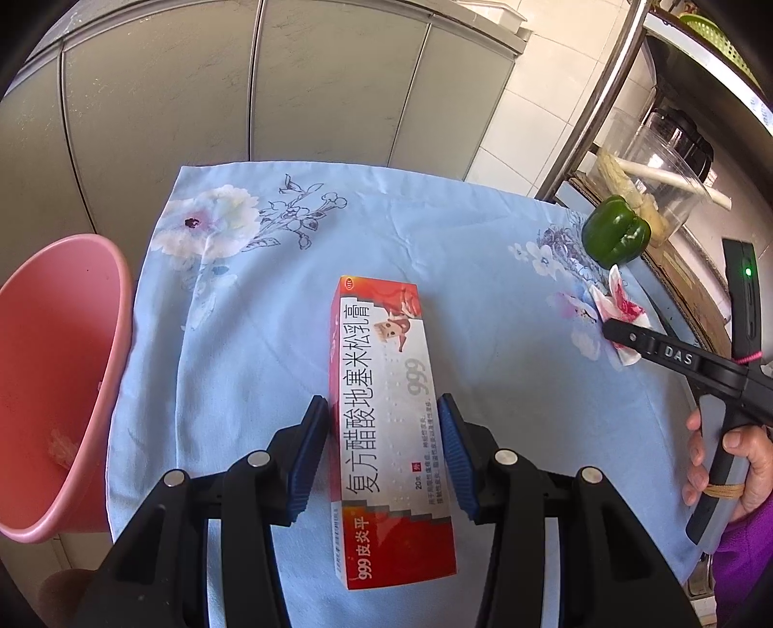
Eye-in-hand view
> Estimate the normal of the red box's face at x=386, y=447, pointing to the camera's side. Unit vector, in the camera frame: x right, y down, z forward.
(0.24, -0.61, -0.76)
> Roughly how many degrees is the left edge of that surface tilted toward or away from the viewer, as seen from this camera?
toward the viewer by 14°
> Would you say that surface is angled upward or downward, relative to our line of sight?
upward
